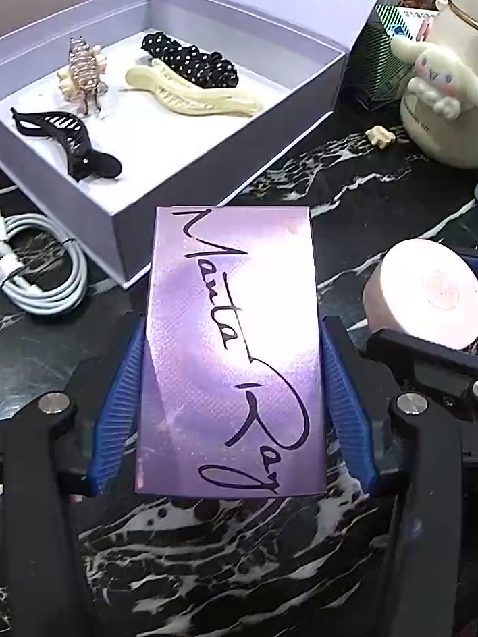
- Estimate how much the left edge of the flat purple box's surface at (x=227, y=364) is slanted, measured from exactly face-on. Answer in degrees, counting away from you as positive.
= -2
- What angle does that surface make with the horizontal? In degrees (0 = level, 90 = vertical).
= 9°
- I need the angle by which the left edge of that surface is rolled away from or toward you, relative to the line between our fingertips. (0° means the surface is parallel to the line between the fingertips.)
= toward by 1°
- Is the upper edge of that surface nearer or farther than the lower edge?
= farther
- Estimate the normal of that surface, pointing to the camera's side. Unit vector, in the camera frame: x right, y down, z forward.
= [0.06, -0.29, -0.95]
